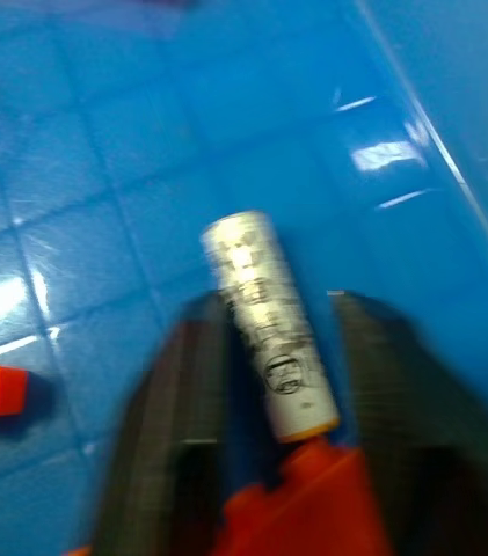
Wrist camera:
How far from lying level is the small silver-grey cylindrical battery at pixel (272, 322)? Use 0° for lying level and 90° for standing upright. 5°.
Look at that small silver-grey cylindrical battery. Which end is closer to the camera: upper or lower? Lower.
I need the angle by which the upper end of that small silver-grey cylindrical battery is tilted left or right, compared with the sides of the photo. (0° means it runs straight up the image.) 19° left.
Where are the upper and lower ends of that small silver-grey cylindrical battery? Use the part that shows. (235, 213) and (311, 437)
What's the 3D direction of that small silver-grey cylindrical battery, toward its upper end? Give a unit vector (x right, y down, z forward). x=-0.30, y=-0.90, z=0.31
